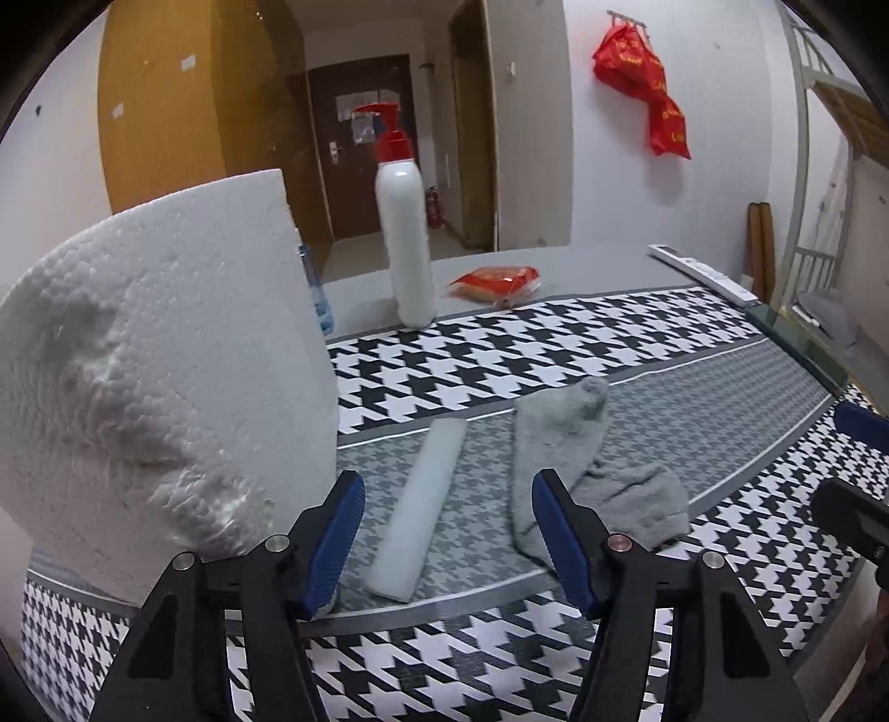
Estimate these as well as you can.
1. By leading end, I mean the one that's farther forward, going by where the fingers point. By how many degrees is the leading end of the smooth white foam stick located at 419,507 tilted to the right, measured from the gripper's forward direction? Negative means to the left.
18
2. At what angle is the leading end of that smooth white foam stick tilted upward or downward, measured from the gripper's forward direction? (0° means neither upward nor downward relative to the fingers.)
27 degrees up
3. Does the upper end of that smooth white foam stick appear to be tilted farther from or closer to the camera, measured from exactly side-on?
farther
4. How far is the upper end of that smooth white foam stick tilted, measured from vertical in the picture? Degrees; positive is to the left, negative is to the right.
-21
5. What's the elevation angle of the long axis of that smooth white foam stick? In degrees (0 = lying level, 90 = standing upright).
0 degrees
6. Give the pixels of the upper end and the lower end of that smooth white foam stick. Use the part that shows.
453,415 and 385,597
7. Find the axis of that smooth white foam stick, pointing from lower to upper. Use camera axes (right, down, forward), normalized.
(0.28, -0.59, 0.76)
